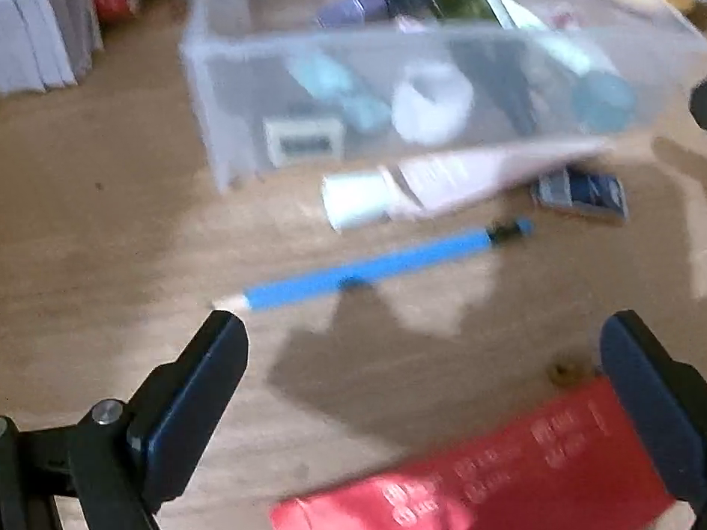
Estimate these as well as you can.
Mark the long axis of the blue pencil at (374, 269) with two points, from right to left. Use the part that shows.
(532, 224) and (215, 308)
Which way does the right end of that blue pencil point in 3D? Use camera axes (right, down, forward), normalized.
[0.95, -0.25, 0.17]
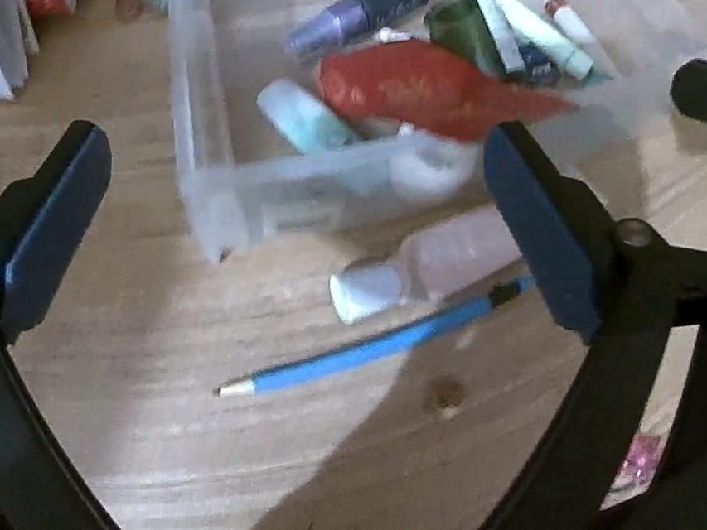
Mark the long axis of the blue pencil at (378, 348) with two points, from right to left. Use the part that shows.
(533, 280) and (214, 391)
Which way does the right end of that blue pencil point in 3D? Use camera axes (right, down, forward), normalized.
[0.93, -0.30, 0.22]
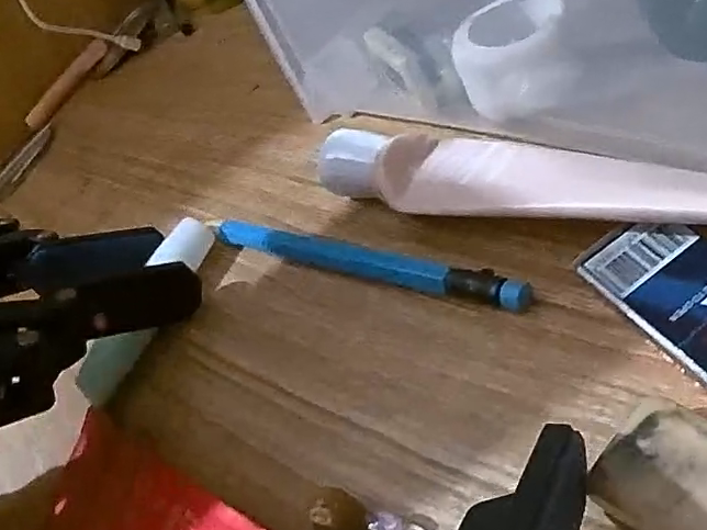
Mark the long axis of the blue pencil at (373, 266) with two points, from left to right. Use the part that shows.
(216, 229) and (533, 300)
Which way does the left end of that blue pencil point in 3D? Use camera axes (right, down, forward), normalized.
[-0.70, -0.15, 0.69]
